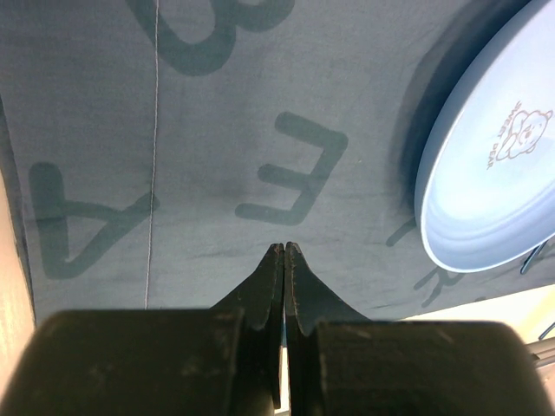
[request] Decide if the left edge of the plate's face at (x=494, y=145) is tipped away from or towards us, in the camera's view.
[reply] Towards
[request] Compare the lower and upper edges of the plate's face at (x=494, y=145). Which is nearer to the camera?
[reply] Upper
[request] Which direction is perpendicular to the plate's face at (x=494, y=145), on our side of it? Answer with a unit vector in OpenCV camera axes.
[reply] [0.36, 0.56, -0.74]
